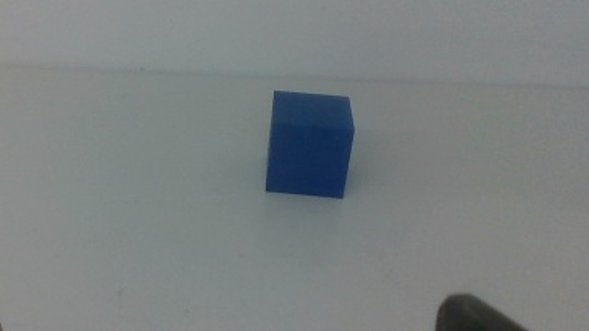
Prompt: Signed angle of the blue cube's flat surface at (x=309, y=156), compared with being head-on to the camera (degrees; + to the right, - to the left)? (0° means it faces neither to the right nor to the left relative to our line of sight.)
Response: 0

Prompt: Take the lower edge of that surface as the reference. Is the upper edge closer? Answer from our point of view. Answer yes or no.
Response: yes

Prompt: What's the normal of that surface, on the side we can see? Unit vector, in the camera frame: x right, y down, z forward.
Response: (-0.01, 0.59, -0.80)

